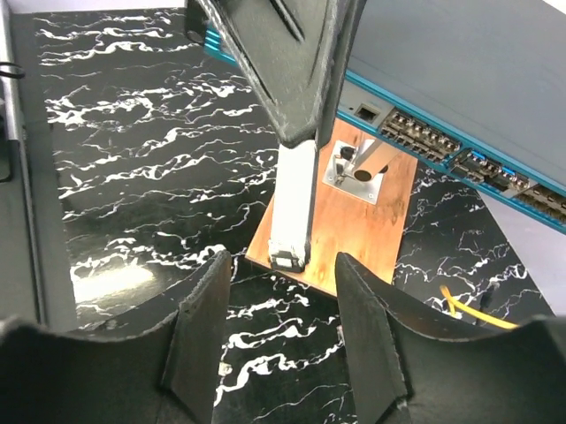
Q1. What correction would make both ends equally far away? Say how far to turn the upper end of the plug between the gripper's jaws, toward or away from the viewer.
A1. turn it toward the viewer by 2°

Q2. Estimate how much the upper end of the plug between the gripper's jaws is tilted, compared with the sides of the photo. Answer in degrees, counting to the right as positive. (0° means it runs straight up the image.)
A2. 7

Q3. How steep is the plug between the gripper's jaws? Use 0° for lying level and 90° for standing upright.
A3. 27°

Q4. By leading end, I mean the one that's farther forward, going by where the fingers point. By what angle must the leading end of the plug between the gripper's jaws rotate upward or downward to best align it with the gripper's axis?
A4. turn it downward by 40°

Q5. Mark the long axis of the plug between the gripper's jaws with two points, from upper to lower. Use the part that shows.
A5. (301, 138) and (285, 270)

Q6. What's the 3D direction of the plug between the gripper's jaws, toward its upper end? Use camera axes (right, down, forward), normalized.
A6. x=0.12, y=-0.99, z=0.00

